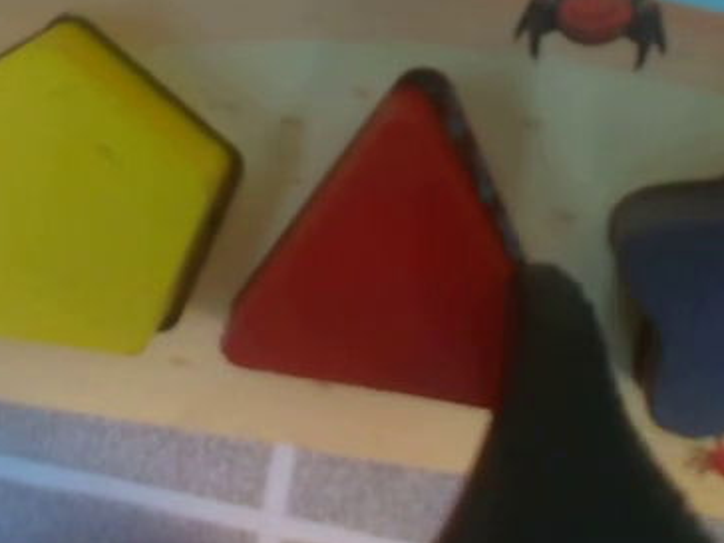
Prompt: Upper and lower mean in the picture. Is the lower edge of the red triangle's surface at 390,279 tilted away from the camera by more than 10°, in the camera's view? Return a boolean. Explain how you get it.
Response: Normal (right, down, forward): [-0.12, 0.35, -0.93]
Result: true

